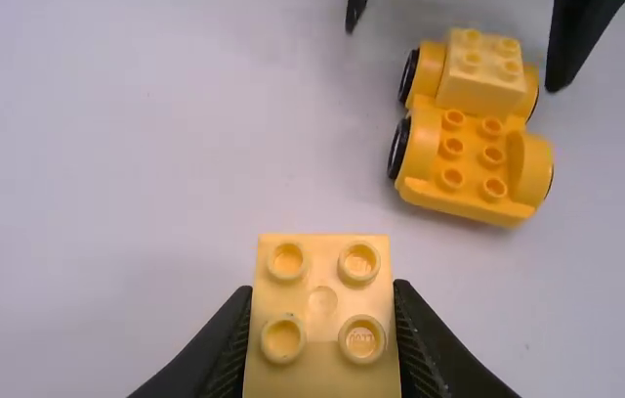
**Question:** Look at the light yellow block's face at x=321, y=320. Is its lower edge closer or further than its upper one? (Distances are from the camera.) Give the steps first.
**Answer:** Normal (right, down, forward): [-0.01, -0.44, -0.90]
Result: Closer

